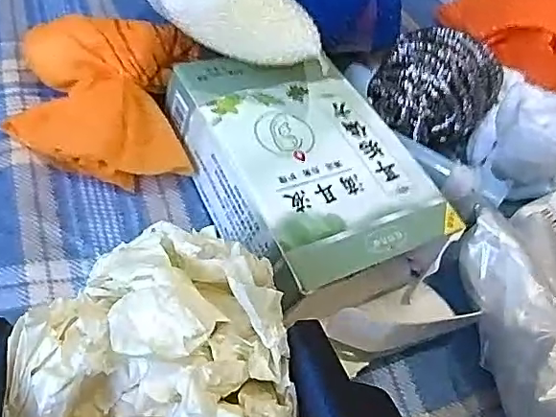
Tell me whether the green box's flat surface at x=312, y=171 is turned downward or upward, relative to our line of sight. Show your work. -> Normal (right, down, forward): (0.22, -0.59, -0.77)
Result: Upward
